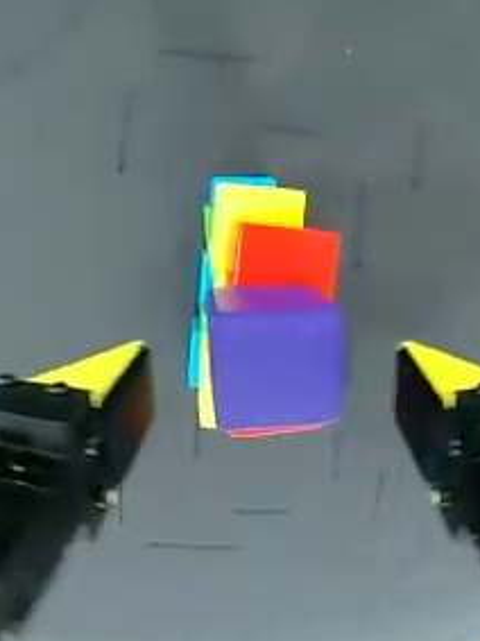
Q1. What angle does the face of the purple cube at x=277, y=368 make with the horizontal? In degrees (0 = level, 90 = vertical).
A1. 4°

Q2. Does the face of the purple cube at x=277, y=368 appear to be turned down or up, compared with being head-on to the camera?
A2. down

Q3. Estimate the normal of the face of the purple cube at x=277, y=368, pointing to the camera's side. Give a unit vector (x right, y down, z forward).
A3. (0.01, 0.24, -0.97)

